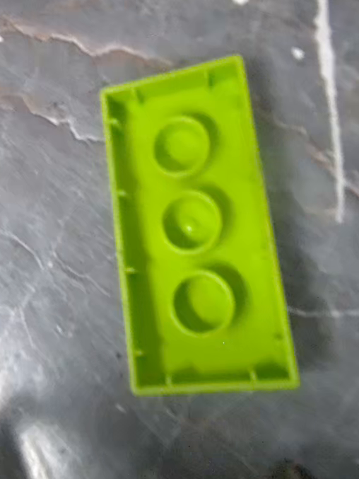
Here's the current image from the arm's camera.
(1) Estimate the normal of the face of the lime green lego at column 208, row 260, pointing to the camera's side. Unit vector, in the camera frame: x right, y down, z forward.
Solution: x=-0.14, y=-0.16, z=-0.98
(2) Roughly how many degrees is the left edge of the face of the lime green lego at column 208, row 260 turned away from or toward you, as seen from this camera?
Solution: Away by 5 deg.
